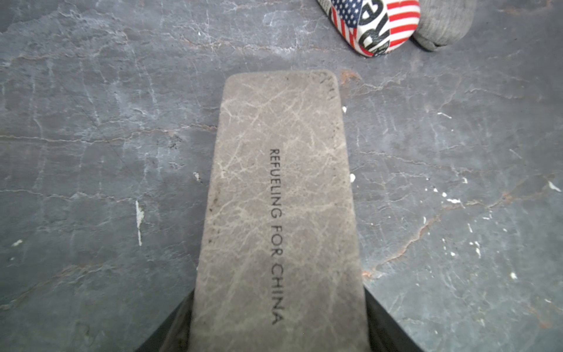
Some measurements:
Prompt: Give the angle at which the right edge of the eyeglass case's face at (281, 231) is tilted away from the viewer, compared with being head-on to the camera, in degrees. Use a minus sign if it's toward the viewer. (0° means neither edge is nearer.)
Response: -2

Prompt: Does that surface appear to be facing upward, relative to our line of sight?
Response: Yes

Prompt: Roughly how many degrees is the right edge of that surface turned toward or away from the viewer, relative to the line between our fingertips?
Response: Toward by 2°

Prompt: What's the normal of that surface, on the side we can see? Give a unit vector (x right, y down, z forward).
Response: (-0.03, -0.43, -0.90)

